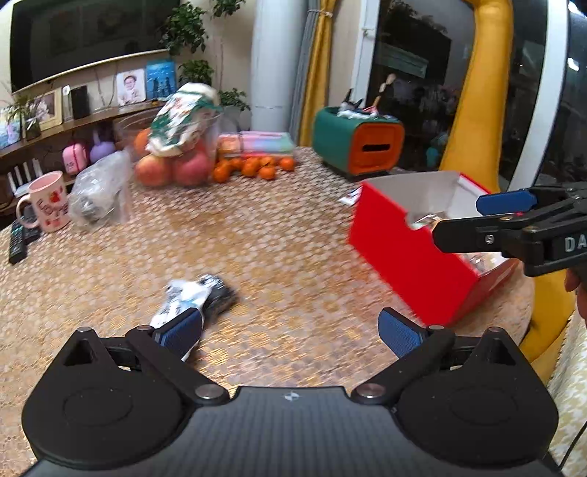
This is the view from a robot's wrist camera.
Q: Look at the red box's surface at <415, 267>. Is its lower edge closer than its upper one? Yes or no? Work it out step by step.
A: Normal (right, down, forward): [-0.89, 0.21, -0.40]
Result: No.
